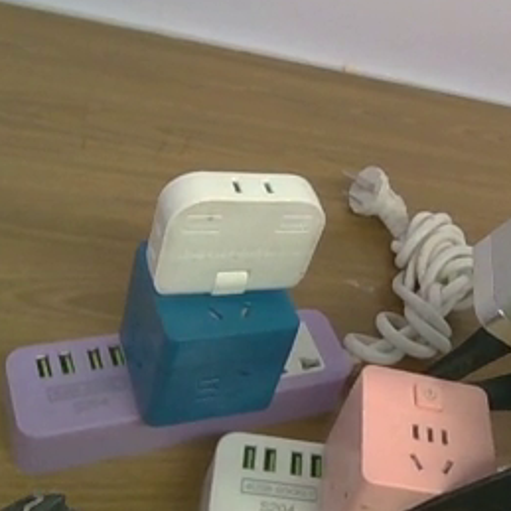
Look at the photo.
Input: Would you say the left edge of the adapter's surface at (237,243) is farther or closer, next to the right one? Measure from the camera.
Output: Closer.
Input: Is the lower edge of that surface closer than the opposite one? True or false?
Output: False.
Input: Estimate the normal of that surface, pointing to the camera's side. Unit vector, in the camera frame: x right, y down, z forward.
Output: [0.26, 0.71, -0.66]
